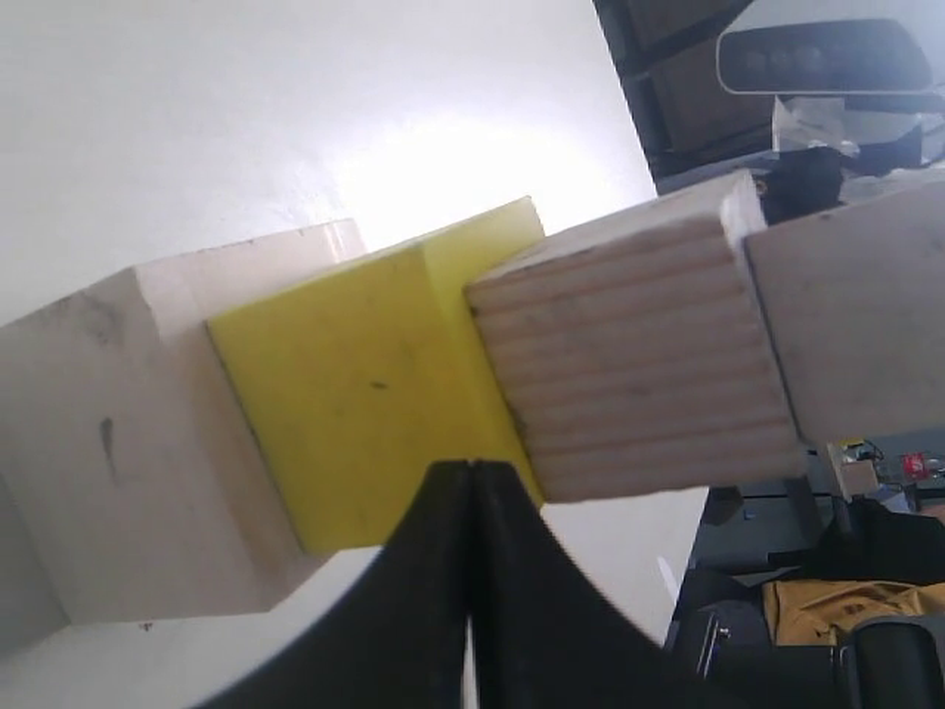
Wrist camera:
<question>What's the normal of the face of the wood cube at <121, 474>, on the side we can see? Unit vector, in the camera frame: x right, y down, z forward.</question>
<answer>(-0.41, 0.36, -0.84)</answer>
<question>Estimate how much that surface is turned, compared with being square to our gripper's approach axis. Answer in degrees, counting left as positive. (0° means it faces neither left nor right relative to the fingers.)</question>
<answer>24</answer>
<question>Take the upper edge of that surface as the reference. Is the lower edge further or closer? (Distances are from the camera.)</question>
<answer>Further.</answer>
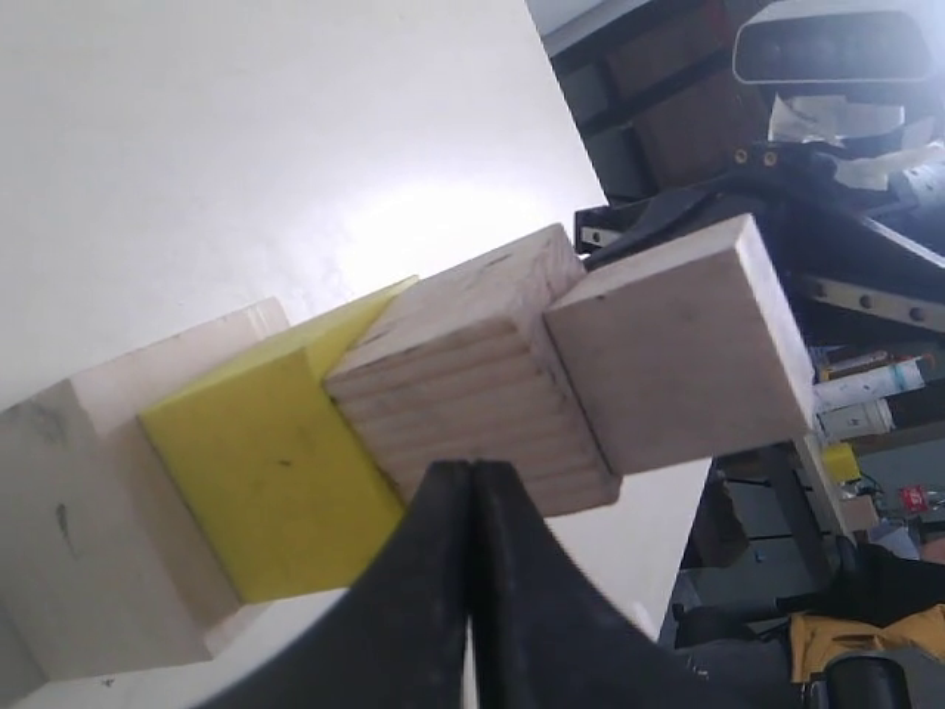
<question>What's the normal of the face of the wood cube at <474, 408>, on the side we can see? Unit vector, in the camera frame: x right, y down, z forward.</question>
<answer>(-0.30, 0.48, -0.82)</answer>
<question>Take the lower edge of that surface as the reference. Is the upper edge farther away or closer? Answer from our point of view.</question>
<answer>Closer.</answer>
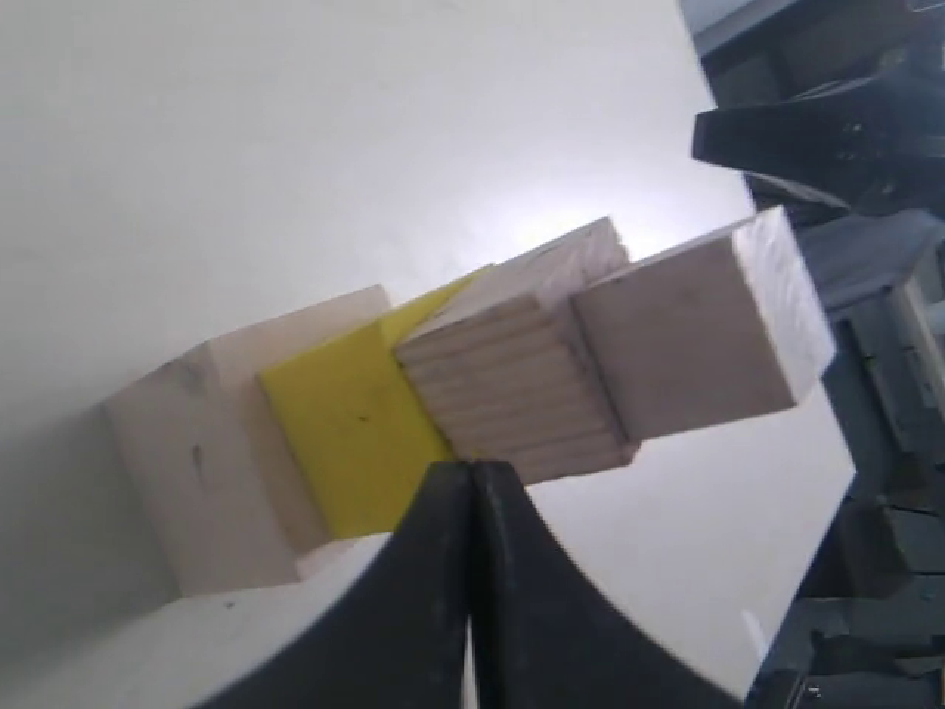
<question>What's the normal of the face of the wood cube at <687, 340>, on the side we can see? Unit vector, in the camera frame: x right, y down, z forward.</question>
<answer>(-0.58, 0.27, -0.77)</answer>
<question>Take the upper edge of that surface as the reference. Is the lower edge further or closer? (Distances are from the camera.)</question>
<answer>Further.</answer>
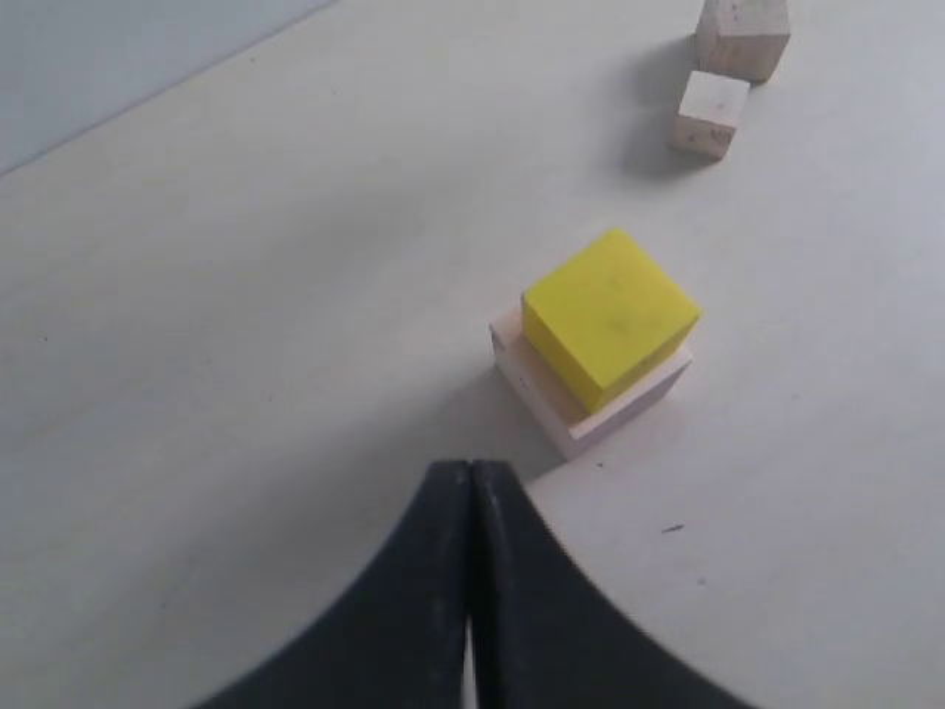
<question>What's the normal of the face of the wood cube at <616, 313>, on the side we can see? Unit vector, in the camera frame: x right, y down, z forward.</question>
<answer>(-0.06, -0.27, -0.96)</answer>
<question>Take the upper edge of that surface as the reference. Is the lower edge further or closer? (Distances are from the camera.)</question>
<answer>Closer.</answer>
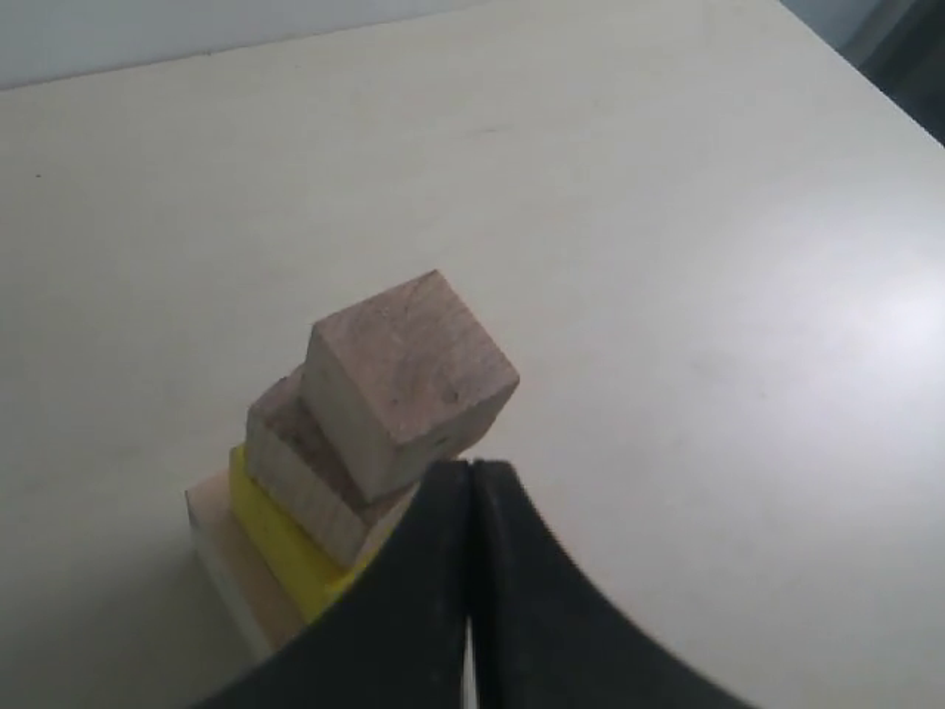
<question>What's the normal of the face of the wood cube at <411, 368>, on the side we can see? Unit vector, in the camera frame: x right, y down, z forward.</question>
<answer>(0.26, -0.49, -0.84)</answer>
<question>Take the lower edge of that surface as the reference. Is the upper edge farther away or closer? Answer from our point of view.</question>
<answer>Farther away.</answer>
